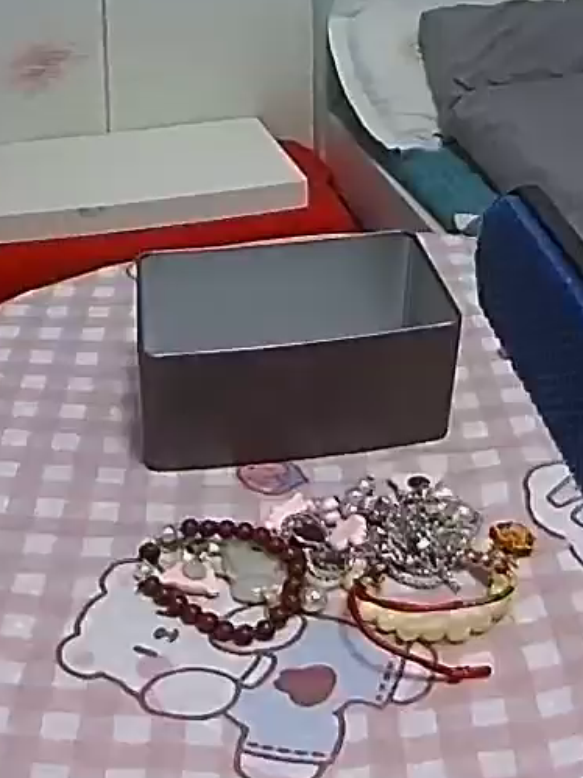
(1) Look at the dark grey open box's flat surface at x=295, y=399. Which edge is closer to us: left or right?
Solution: the left edge
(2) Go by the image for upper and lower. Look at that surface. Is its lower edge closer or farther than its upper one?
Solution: farther
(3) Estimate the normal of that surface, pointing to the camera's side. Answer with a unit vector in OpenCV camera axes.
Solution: [0.16, 0.59, -0.79]
